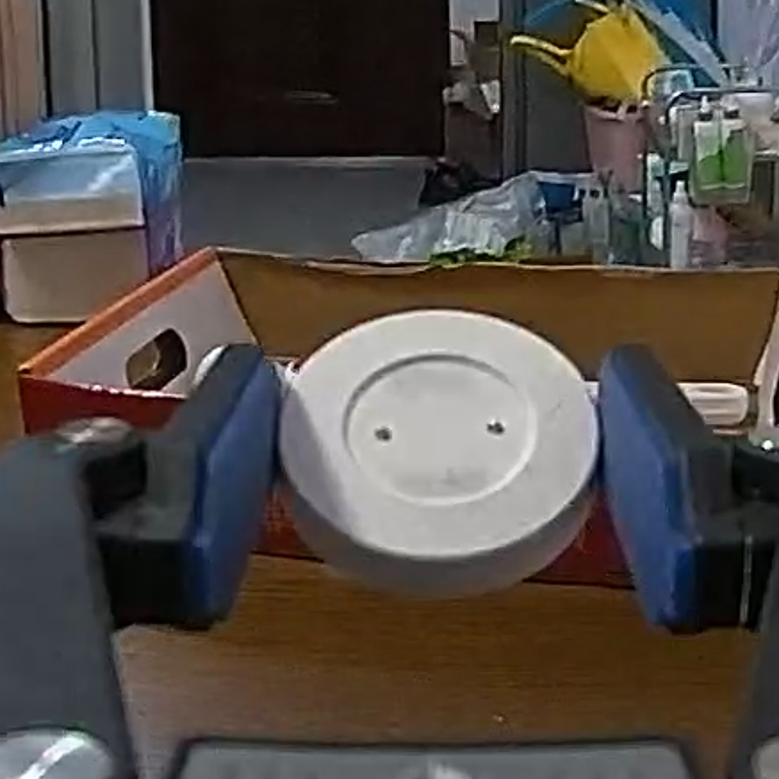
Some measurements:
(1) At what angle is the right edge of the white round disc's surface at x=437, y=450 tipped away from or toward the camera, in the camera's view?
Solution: toward the camera by 2 deg
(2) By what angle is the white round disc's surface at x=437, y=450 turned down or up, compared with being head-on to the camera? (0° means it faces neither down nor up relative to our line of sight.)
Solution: up by 33 deg
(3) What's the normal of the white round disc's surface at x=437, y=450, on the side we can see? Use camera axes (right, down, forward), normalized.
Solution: x=-0.06, y=-0.58, z=-0.81
